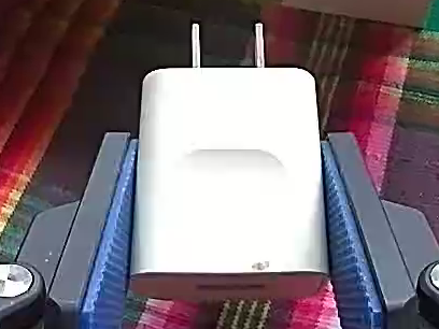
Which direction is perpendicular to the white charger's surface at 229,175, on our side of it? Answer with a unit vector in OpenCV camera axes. x=-0.03, y=-0.41, z=-0.91
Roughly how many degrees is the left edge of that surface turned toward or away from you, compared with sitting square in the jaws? away by 2°
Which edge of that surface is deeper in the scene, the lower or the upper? upper
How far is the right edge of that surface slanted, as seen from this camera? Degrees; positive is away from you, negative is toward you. -1
